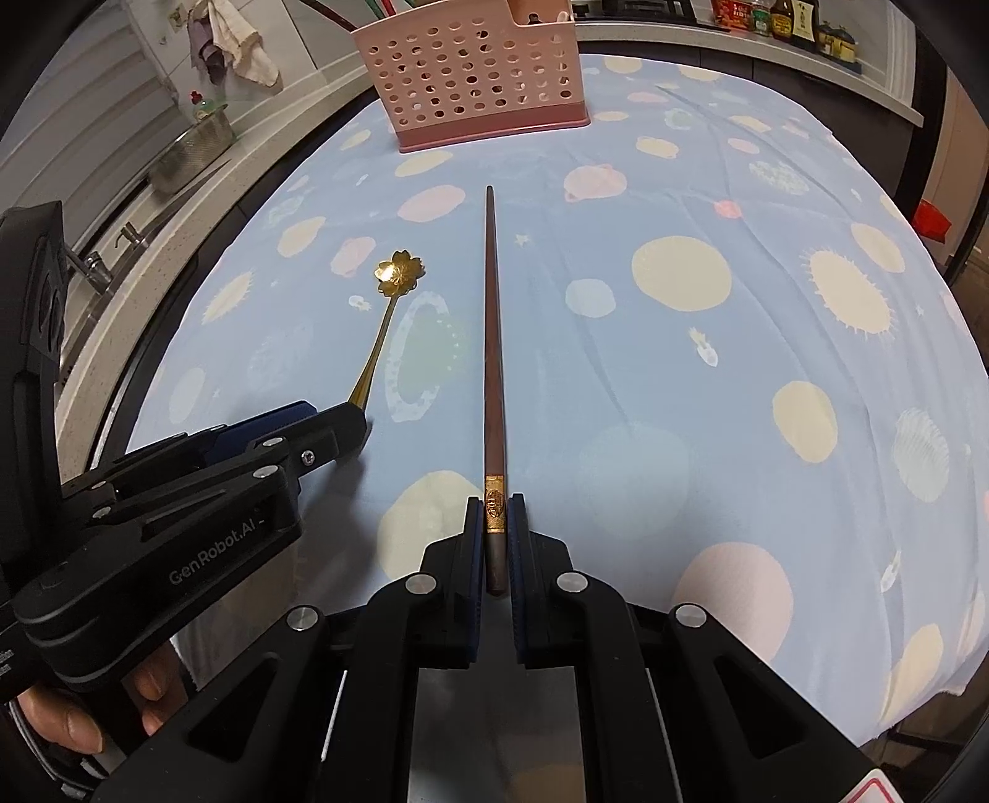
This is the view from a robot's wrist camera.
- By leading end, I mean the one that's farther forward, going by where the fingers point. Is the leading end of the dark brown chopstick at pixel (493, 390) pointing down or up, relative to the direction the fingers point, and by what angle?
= up by 45°
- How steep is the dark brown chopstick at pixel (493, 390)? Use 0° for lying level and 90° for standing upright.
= 3°
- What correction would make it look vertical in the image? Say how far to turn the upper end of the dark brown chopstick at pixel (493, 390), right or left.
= turn it right by 1°
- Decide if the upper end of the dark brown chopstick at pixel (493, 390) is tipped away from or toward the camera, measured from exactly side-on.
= away
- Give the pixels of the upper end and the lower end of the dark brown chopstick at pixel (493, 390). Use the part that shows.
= (489, 185) and (498, 596)
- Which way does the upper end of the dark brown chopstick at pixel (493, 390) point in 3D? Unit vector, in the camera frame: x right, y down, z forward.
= x=-0.02, y=-0.85, z=0.53
